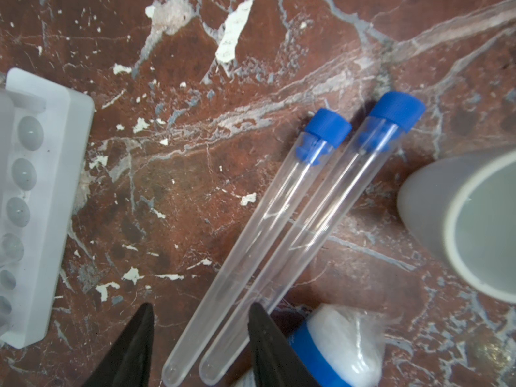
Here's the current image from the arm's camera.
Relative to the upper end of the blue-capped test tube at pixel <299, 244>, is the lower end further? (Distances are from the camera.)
yes

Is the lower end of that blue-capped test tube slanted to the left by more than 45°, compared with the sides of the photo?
no

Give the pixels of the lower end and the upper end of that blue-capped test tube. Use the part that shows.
<201, 378> and <409, 94>

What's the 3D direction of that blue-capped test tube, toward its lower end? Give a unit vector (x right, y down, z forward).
x=-0.54, y=0.83, z=0.14

